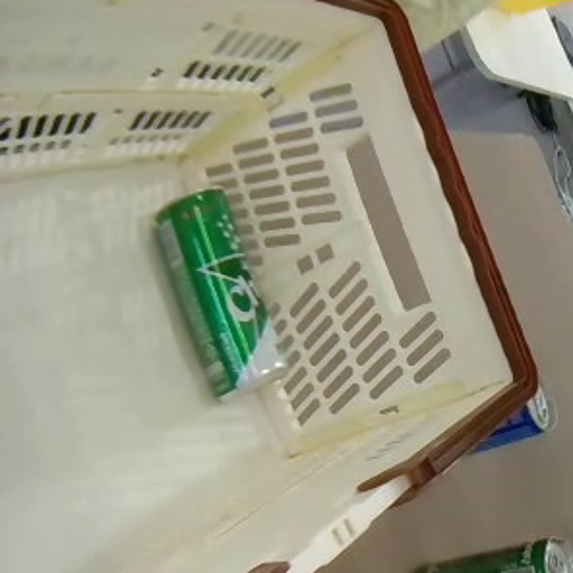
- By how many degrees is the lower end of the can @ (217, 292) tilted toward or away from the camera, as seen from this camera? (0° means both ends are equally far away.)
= toward by 9°
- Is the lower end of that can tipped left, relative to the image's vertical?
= no
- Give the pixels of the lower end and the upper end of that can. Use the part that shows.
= (253, 387) and (186, 196)
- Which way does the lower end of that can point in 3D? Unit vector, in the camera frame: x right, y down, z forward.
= x=0.36, y=0.92, z=-0.13
